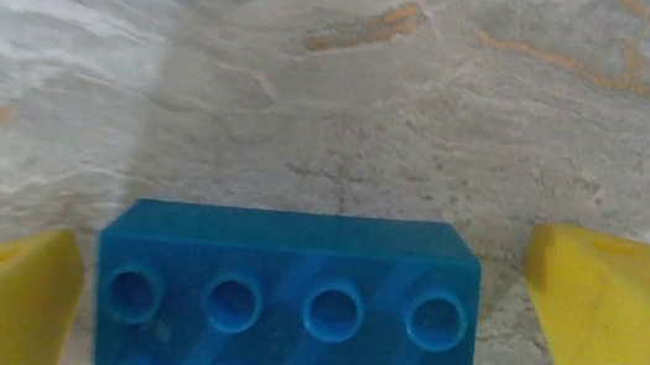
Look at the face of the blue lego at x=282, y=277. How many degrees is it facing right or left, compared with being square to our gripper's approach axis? left by 2 deg
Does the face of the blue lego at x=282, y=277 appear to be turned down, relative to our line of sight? yes
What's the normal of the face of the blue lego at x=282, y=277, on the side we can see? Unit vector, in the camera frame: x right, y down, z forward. (0.02, 0.25, -0.97)
